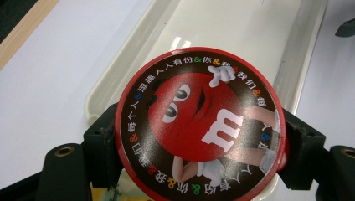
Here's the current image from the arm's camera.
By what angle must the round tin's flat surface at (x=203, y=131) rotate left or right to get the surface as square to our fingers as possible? Turn it 3 deg right
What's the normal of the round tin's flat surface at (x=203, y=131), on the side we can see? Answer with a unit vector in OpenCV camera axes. (-0.05, -0.28, -0.96)
